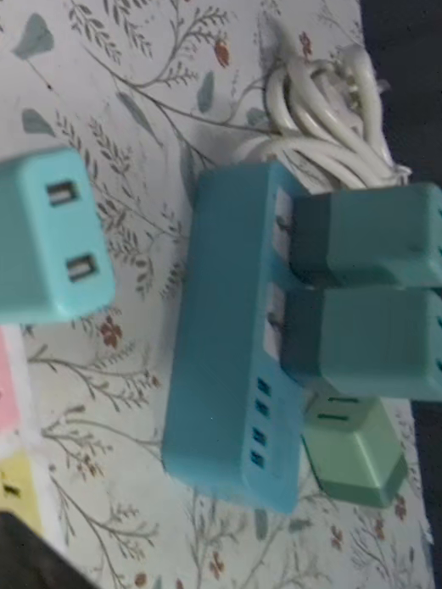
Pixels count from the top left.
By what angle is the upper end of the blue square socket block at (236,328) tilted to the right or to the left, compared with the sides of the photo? right by 2°
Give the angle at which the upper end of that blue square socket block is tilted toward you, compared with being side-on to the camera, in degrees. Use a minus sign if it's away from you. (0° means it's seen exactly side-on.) -19
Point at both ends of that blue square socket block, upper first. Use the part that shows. (241,163) and (230,501)
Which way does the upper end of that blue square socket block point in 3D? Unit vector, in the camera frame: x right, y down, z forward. x=0.06, y=-0.93, z=0.35
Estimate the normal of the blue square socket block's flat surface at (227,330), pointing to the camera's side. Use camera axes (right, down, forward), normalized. x=-0.35, y=-0.41, z=-0.84
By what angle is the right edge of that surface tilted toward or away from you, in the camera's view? toward by 22°
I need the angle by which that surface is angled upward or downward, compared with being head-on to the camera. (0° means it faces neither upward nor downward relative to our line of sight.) up by 24°
